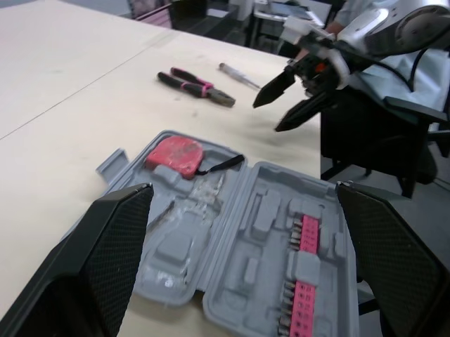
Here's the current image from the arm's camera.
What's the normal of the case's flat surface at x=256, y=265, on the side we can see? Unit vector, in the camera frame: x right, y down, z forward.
[0.11, -0.74, -0.67]

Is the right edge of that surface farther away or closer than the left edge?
farther away

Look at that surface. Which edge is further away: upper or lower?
the upper edge

